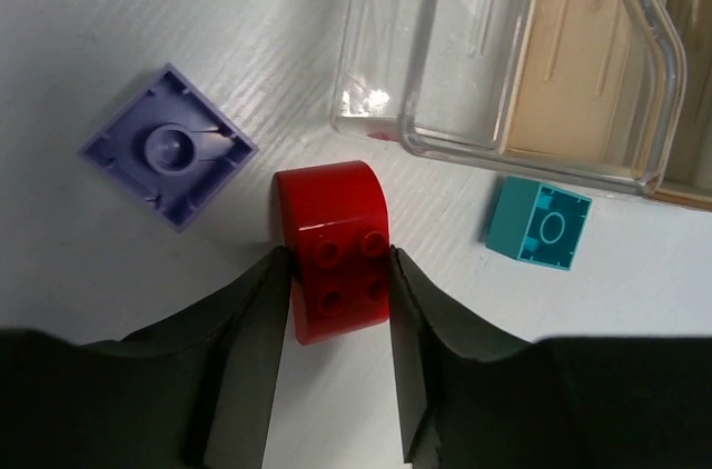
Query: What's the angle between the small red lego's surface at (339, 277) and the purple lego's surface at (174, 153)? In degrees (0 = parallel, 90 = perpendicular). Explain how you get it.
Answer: Normal (right, down, forward): [0.33, 0.32, -0.89]
Other normal: [0.41, 0.24, -0.88]
Result: 6°
